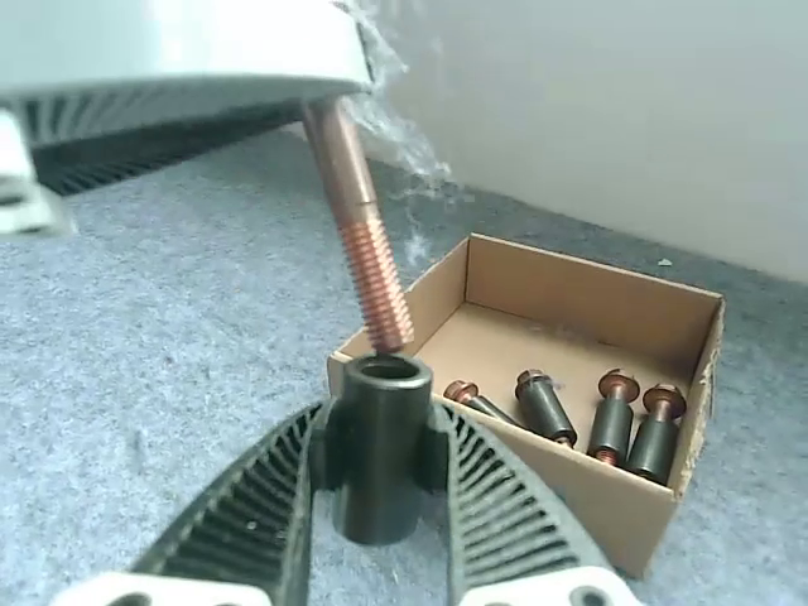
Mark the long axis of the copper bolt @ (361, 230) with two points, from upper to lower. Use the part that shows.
(322, 100) and (398, 350)

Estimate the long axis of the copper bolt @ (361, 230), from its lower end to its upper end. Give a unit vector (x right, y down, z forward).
x=-0.28, y=-0.95, z=-0.13

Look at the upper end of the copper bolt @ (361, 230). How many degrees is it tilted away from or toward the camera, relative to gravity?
away by 27 degrees

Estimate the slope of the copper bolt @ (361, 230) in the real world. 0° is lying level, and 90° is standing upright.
61 degrees

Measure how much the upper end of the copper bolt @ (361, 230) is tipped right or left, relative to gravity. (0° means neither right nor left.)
left by 14 degrees

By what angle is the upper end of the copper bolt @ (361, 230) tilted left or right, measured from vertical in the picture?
left by 17 degrees

